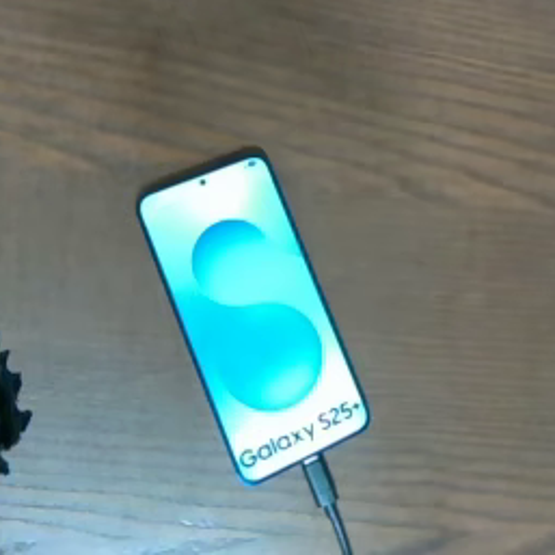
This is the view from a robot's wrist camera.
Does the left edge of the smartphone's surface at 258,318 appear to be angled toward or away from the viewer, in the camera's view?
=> Toward the viewer.
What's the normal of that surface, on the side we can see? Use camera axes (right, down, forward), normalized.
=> (0.17, -0.02, -0.99)
